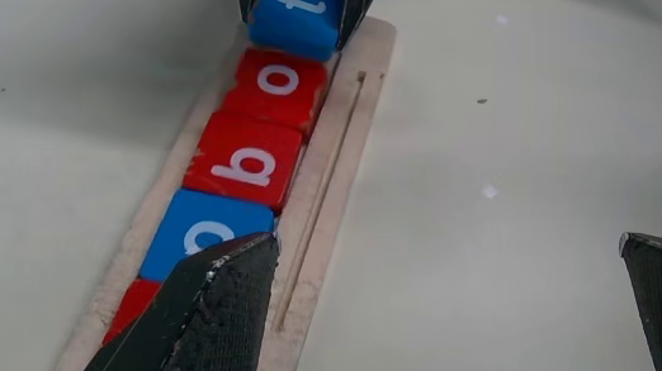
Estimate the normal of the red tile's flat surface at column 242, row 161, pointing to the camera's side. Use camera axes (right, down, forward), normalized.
[0.07, -0.49, -0.87]
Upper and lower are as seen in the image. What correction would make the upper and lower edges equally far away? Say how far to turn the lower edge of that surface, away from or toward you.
Turn it 32° away from me.
